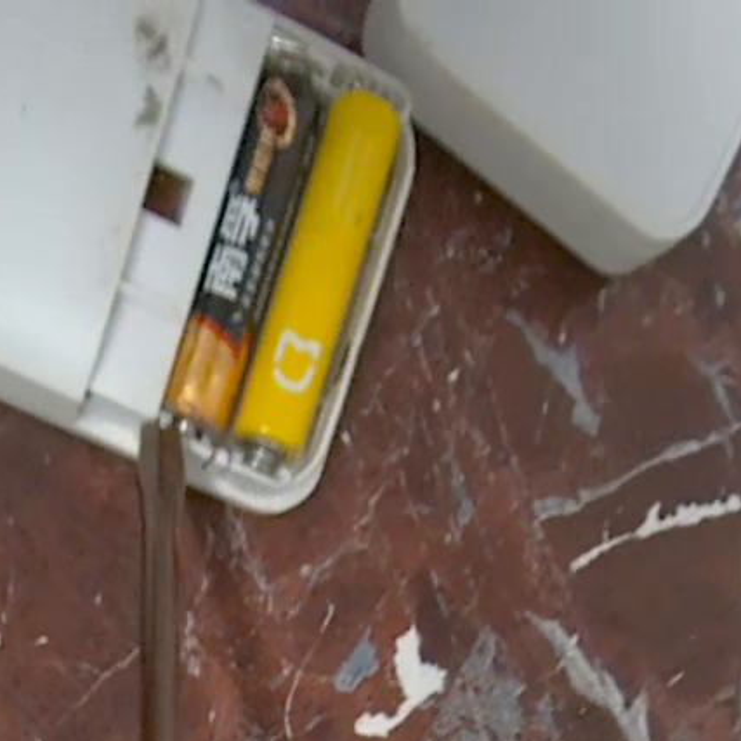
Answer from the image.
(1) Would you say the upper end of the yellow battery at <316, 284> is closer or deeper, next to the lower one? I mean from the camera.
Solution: deeper
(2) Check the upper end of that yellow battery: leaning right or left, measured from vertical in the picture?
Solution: right
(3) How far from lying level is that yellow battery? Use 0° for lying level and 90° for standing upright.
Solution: 1°
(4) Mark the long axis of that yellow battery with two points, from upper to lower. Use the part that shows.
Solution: <376, 95> and <264, 449>
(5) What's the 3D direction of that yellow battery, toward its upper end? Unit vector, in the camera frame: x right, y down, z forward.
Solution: (0.31, -0.88, 0.37)
